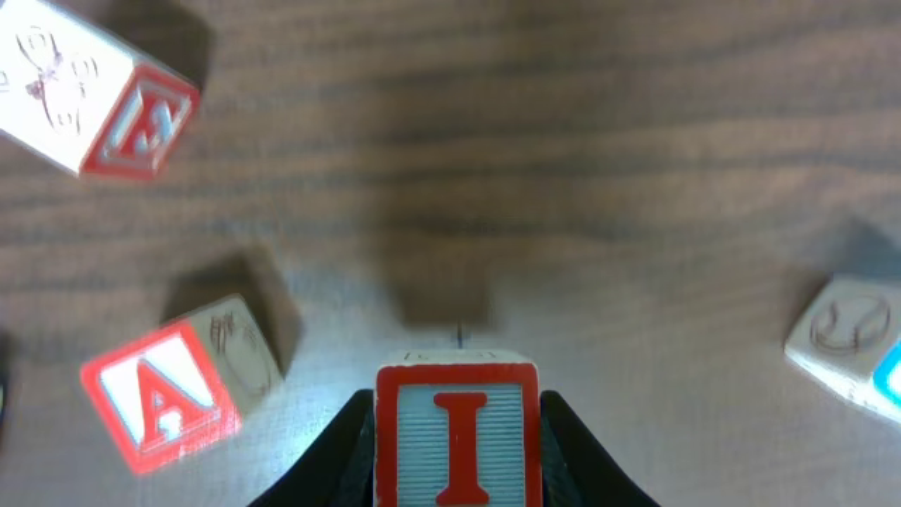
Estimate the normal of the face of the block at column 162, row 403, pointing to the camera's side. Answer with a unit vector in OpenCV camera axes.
[0.03, 0.08, -1.00]
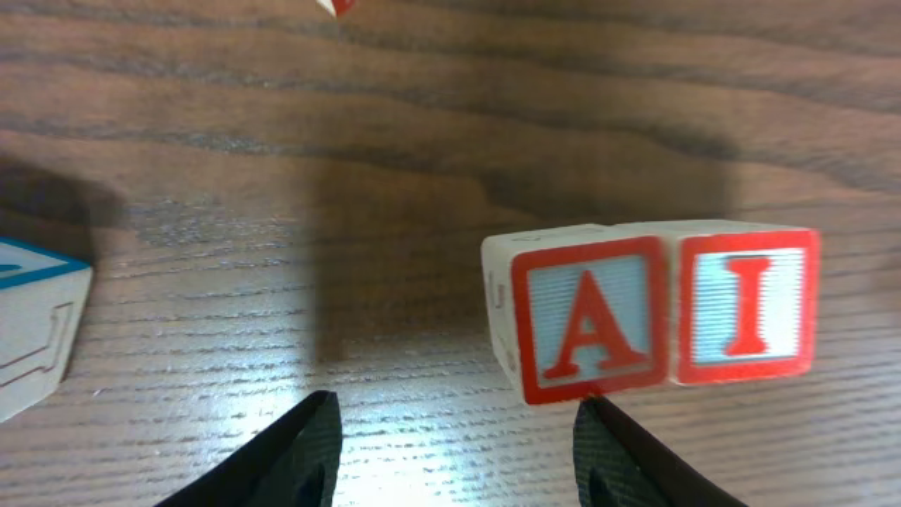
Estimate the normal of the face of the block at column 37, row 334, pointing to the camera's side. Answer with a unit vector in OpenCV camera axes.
[0.93, 0.32, 0.17]
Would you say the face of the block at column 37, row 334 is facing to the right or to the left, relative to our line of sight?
To the right
